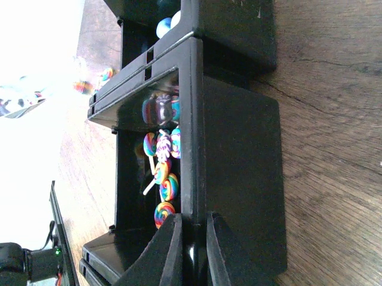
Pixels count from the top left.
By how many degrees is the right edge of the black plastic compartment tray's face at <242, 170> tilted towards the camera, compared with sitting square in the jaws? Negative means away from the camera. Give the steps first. Normal (right, down, forward): x=0.67, y=-0.08, z=-0.74
Line between the fingertips: x=1.00, y=0.00, z=-0.01
Result: -43
